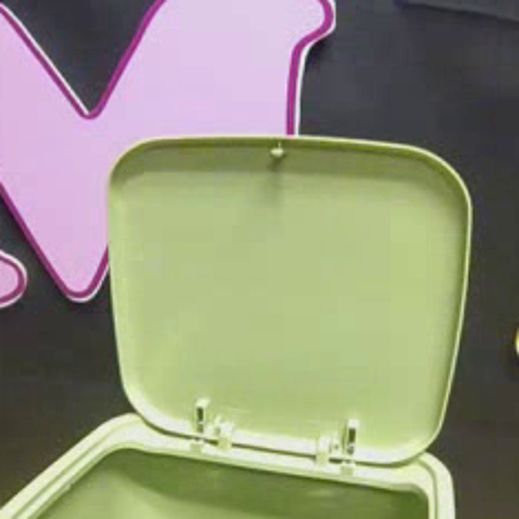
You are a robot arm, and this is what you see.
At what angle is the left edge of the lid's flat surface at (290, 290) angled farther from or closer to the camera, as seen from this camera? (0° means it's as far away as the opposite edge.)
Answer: farther by 13 degrees
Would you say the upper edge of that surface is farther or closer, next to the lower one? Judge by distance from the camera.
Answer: closer
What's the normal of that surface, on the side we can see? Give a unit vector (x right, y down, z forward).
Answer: x=-0.25, y=0.17, z=-0.95
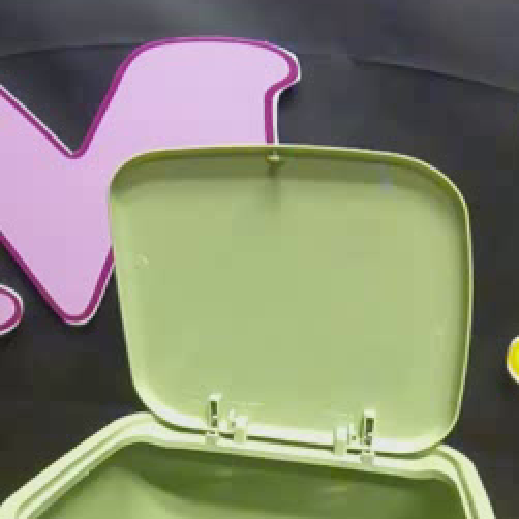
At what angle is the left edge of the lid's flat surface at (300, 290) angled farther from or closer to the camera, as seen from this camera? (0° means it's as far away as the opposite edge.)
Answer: farther by 9 degrees
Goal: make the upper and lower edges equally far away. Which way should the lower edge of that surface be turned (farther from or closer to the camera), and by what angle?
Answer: turn it closer to the camera by 5 degrees
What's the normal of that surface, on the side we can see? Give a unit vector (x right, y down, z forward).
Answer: x=-0.20, y=0.04, z=-0.98
